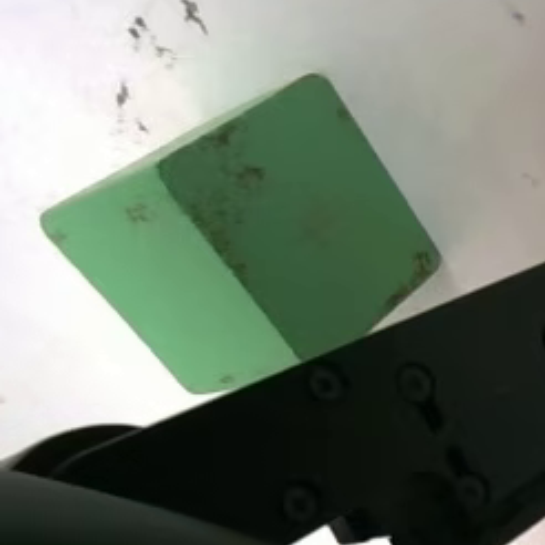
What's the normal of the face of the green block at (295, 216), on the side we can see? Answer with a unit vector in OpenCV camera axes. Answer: (0.55, -0.20, -0.81)
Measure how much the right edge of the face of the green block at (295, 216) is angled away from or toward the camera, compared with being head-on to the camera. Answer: 36 deg away
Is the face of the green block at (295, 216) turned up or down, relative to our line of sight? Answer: Up
